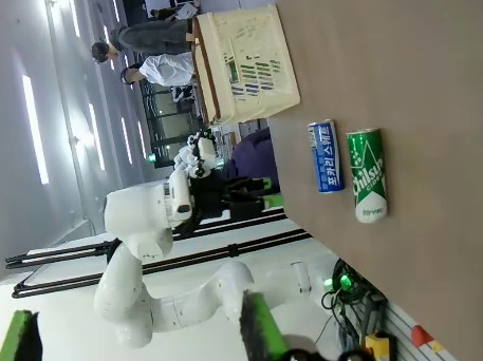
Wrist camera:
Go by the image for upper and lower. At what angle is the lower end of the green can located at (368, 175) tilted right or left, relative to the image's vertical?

5 degrees right

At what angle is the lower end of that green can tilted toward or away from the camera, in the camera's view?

8 degrees away

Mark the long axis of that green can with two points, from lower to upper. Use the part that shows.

(371, 222) and (363, 129)

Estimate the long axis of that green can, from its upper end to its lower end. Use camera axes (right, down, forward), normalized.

[0.14, 0.98, 0.11]

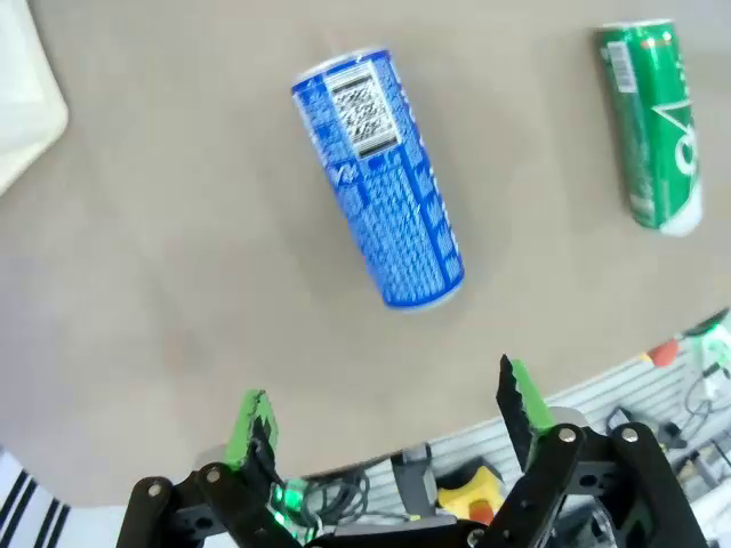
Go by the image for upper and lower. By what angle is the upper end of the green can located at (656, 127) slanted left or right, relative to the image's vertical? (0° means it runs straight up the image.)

9 degrees left

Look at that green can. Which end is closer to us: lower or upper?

Upper

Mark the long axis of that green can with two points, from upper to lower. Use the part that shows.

(632, 21) and (667, 235)

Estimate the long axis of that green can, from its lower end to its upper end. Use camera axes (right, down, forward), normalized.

[-0.35, -0.85, -0.39]

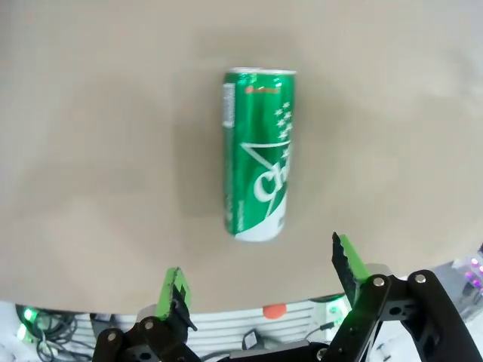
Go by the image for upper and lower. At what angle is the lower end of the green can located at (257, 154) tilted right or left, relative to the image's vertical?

1 degree left

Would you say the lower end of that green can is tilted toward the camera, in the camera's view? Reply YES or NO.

NO

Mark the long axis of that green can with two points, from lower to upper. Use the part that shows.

(254, 241) and (258, 68)

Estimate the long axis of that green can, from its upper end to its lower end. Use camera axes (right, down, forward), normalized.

[0.00, 0.91, 0.41]

